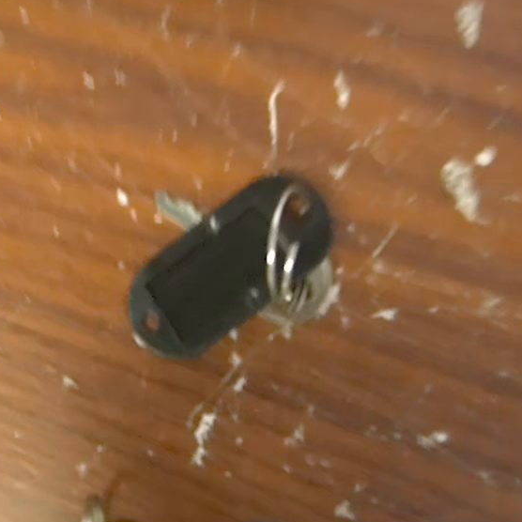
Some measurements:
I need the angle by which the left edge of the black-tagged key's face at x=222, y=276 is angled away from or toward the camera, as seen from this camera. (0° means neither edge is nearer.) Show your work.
Normal (right, down, forward): x=-0.02, y=-0.13, z=-0.99
Result: away from the camera by 5°
